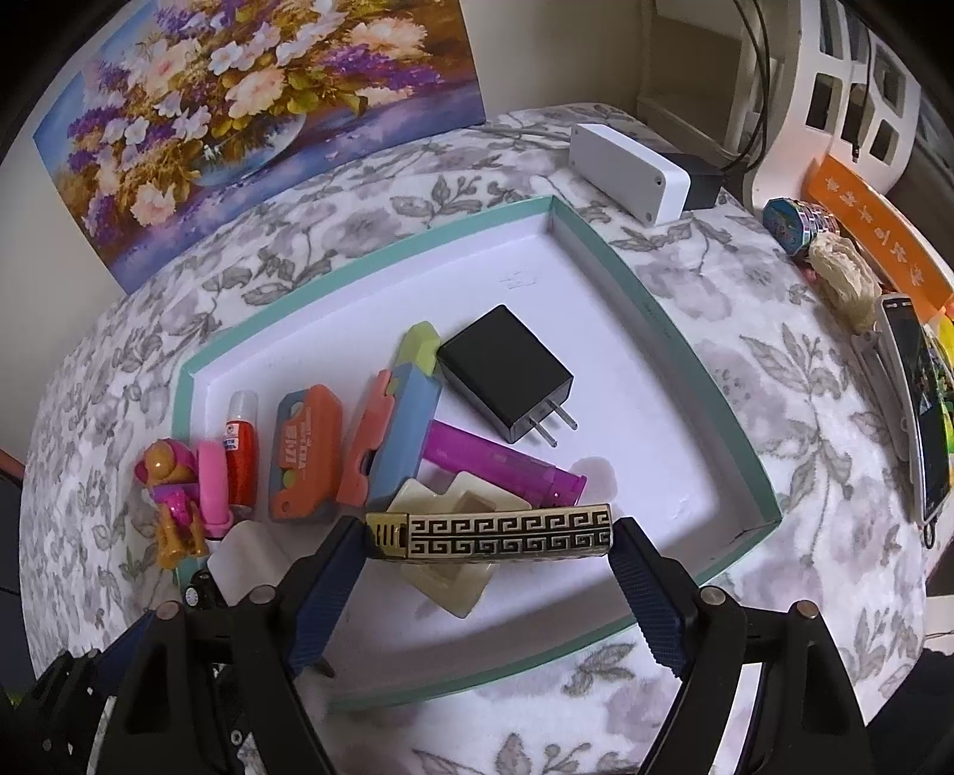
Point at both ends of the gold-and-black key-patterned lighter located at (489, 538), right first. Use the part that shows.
(613, 529) and (365, 538)
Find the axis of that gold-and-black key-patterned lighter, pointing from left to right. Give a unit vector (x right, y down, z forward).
[0.99, -0.07, -0.10]
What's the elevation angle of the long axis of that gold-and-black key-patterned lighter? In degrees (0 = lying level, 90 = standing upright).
1°
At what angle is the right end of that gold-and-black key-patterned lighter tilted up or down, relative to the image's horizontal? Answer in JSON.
{"direction": "up", "degrees": 2}
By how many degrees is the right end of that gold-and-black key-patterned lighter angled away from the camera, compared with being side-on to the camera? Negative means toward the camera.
-6
